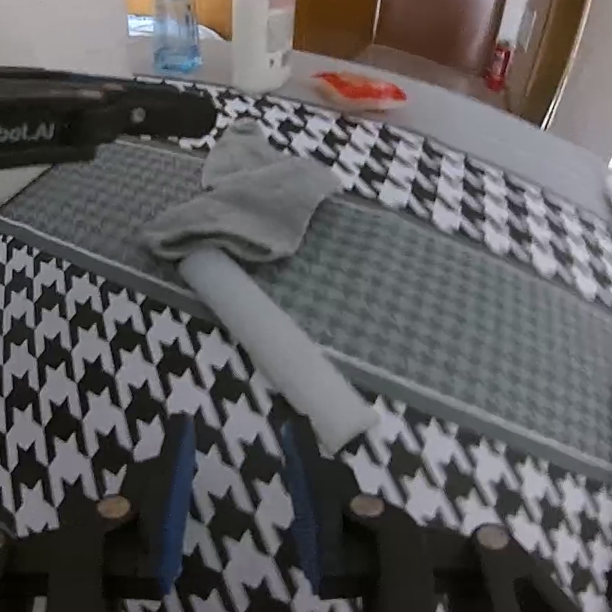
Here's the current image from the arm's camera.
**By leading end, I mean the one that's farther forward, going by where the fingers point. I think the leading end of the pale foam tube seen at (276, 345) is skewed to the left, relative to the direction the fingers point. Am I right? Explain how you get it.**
Ends: upper (193, 249); lower (358, 441)
Axis, lower to upper (right, down, forward): [-0.63, -0.65, 0.41]
Fingers: [-0.16, -0.23, 0.96]
Result: yes

